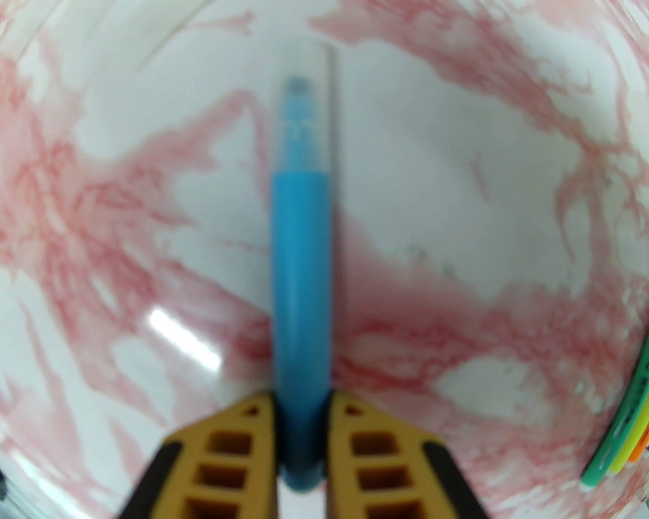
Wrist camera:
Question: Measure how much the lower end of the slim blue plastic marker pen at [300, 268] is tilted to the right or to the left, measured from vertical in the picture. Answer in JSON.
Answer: {"direction": "none", "degrees": 0}

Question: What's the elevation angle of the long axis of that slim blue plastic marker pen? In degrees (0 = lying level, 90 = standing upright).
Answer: 7°

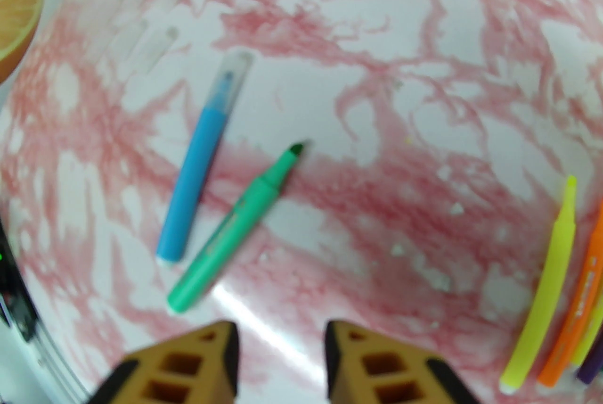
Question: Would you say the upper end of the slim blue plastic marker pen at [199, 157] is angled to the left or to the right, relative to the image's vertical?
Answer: right

